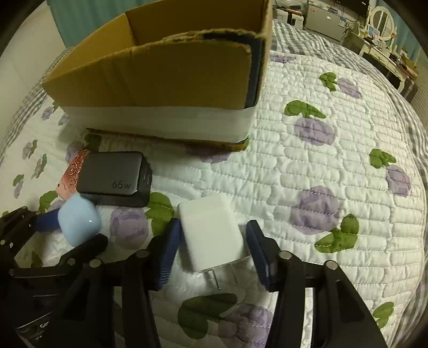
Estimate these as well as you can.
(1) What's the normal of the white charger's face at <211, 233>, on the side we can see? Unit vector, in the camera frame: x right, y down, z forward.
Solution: (-0.04, -0.58, -0.82)
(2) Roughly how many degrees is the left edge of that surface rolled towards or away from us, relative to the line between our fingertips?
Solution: Away by 3°
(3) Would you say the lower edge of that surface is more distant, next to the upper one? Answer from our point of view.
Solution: No
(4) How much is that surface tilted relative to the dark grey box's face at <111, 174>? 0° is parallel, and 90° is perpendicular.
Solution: 16°
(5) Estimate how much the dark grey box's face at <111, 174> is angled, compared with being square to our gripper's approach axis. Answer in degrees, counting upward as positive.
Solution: 35
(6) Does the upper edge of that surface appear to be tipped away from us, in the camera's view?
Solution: Yes
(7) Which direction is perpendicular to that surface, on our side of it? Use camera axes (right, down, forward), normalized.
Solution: (0.13, -0.38, -0.92)
